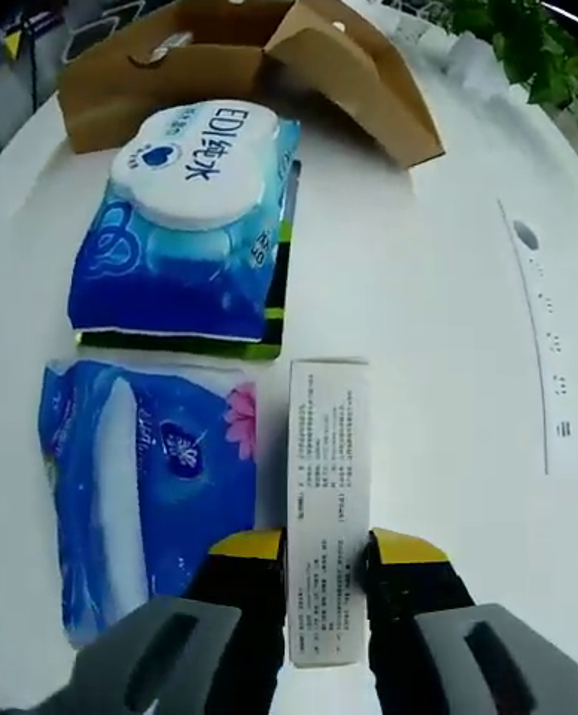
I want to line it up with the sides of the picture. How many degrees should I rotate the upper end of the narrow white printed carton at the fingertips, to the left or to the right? Turn it 1 degree to the left.
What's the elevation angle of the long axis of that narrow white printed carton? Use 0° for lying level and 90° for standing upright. 4 degrees.
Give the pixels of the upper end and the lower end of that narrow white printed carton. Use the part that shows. x=332, y=359 and x=325, y=669
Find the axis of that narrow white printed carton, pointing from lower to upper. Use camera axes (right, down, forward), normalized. (0.06, -0.94, 0.34)
